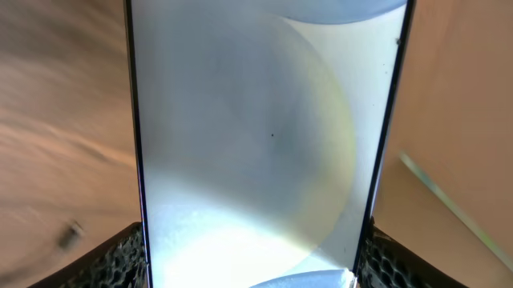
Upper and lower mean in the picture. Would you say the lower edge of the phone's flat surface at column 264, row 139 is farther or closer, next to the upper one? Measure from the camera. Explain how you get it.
Normal (right, down, forward): [0.01, 0.29, -0.96]
Result: farther
